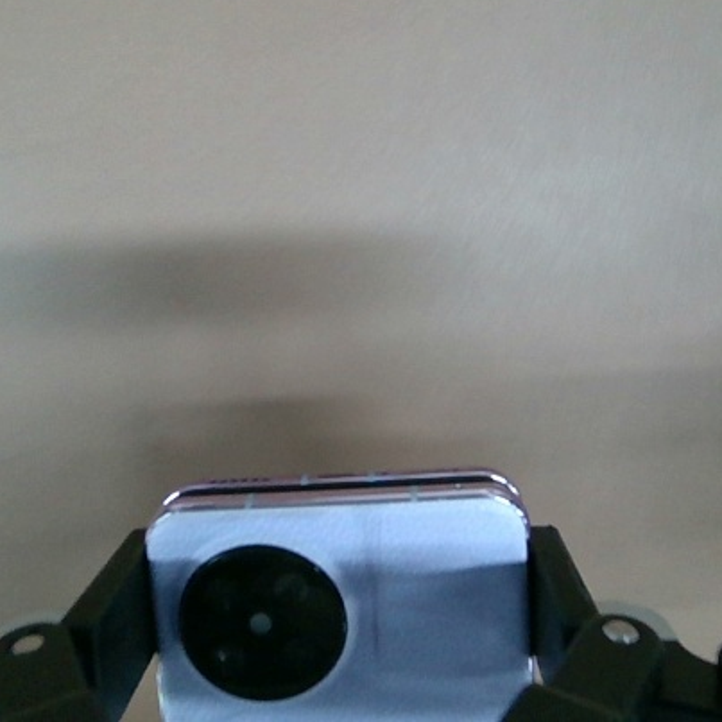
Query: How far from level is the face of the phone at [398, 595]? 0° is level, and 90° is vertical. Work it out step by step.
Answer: Normal (right, down, forward): x=-0.04, y=0.18, z=-0.98
Up: x=-0.03, y=0.16, z=-0.99
Result: 1°.
